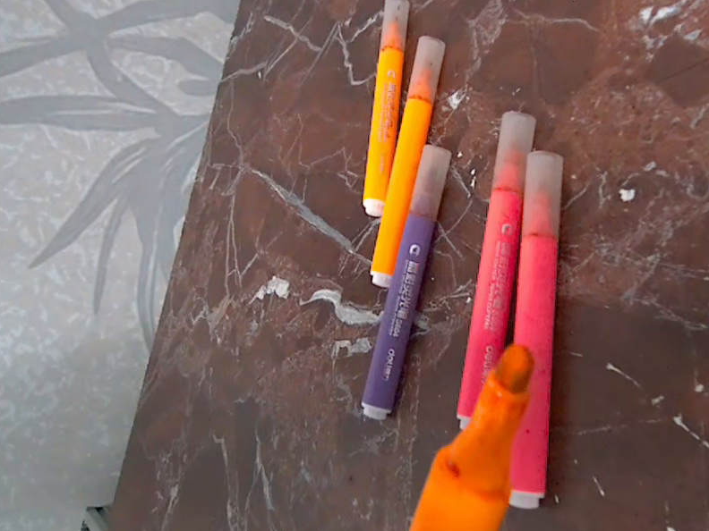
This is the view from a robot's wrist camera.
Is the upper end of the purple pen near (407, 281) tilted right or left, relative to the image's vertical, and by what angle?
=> 13 deg right
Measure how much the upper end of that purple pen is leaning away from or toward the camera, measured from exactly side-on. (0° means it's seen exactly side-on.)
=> 4 deg away from the camera
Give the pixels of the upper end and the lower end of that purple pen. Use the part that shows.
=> (437, 146) and (375, 419)
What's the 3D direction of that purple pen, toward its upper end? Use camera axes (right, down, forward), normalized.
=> (0.24, -0.97, 0.07)
